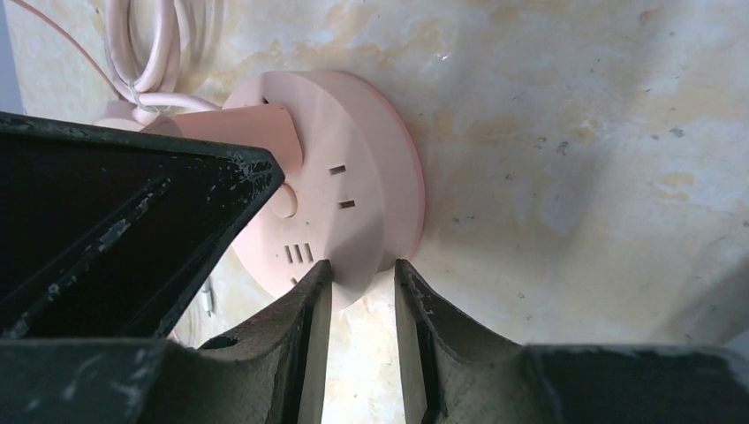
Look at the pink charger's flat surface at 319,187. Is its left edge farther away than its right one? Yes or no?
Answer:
Yes
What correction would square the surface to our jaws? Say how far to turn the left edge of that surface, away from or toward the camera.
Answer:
Turn it 34° toward the camera
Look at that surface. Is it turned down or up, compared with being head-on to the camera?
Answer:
Down
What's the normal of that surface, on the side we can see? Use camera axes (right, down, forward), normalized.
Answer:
x=-0.56, y=0.28, z=-0.78
